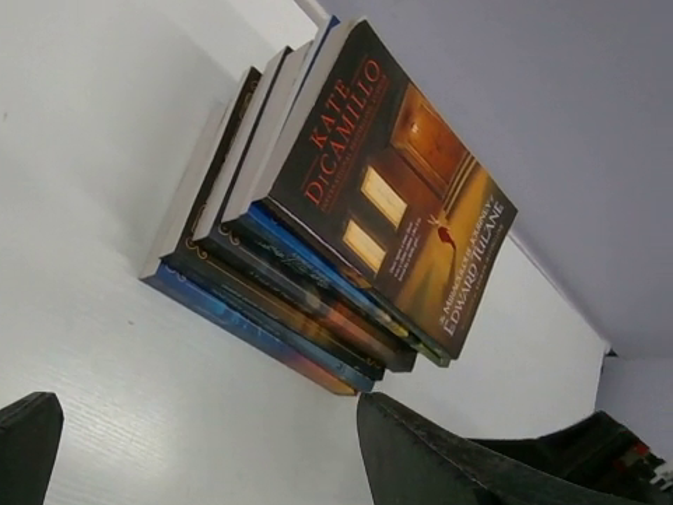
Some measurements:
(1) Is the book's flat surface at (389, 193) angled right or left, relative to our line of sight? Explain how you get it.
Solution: Normal (right, down, forward): x=0.69, y=-0.04, z=-0.72
Result: Right.
